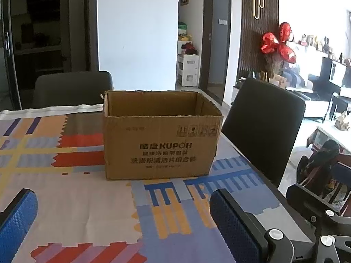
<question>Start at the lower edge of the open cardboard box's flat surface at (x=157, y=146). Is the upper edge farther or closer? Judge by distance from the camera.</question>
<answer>Closer</answer>
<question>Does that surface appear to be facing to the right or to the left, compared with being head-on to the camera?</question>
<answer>Right</answer>
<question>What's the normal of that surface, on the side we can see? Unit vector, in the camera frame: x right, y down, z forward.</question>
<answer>x=0.22, y=0.50, z=-0.84</answer>
